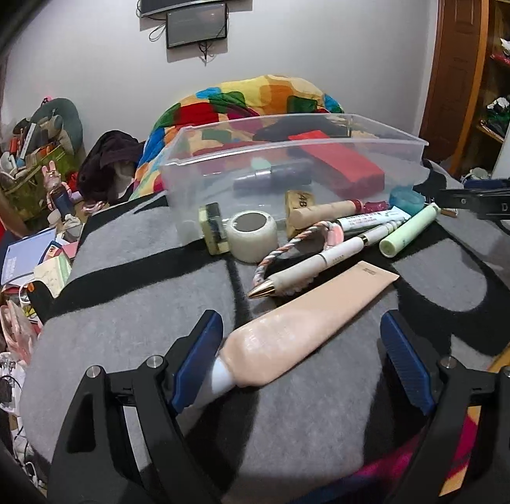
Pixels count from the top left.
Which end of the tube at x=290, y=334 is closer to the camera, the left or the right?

left

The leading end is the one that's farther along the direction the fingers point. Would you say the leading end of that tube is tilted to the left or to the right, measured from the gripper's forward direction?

right

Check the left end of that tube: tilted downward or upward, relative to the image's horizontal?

down

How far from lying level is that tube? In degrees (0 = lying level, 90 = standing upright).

0°

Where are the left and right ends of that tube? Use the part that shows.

x=189, y=397 and x=386, y=260

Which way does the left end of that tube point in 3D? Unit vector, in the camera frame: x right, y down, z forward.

x=-0.84, y=0.42, z=-0.34

